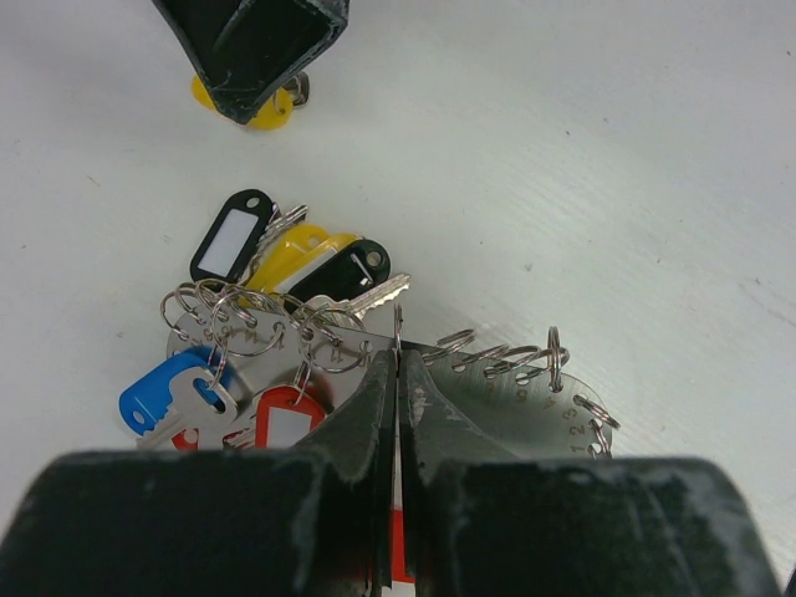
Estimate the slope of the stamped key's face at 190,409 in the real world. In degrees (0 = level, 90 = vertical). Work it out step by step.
Normal (right, down, forward): x=-0.19, y=0.16, z=-0.97
Up: x=0.04, y=-0.24, z=-0.97
Result: 27 deg.
